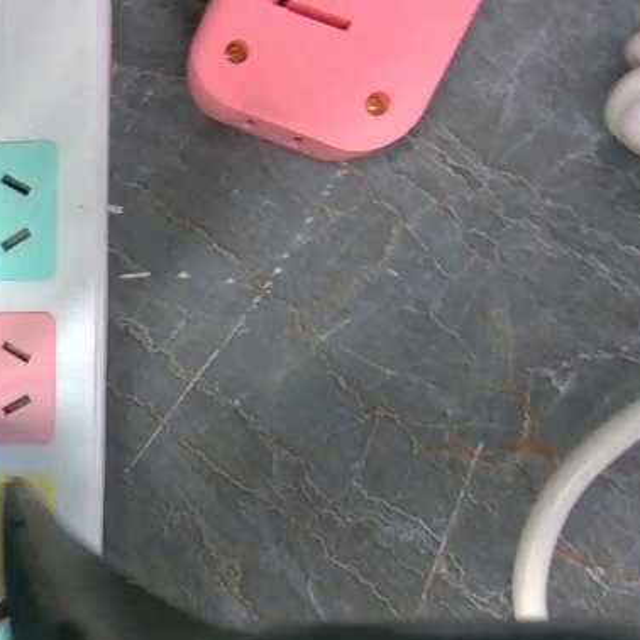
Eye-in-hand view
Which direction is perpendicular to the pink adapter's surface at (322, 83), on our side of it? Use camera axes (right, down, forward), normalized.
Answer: [0.28, 0.06, -0.96]
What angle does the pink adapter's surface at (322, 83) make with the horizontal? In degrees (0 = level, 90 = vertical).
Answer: 2°
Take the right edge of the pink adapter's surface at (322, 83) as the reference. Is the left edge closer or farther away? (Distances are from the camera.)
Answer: closer
